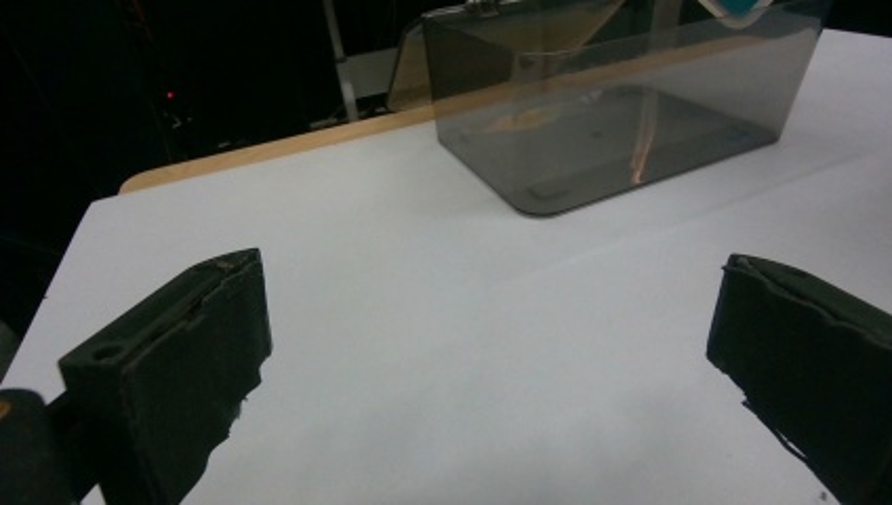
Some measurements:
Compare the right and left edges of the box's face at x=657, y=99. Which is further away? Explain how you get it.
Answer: Normal (right, down, forward): (0.37, 0.54, -0.76)
Result: right
